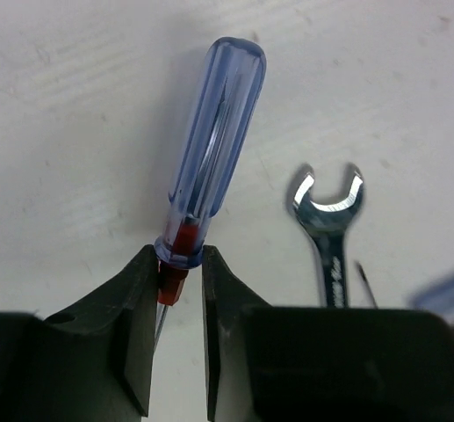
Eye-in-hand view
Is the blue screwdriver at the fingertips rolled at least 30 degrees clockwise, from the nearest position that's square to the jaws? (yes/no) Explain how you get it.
Ends: upper (246,40); lower (150,340)
Axis, lower to upper (right, down, forward): x=0.32, y=-0.88, z=-0.35
Fingers: x=-0.06, y=-0.77, z=0.64
Result: No.
